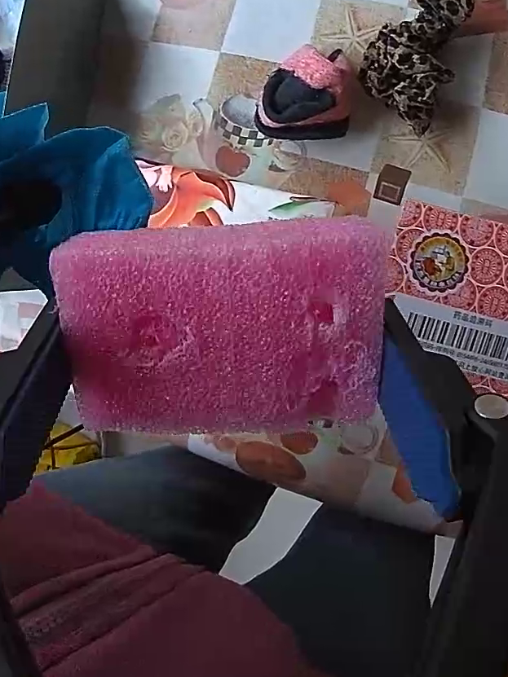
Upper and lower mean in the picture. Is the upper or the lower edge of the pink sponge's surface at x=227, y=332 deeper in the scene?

lower

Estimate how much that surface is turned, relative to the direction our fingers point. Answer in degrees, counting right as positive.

-4

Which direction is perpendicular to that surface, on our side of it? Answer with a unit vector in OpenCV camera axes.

x=0.00, y=0.41, z=-0.91

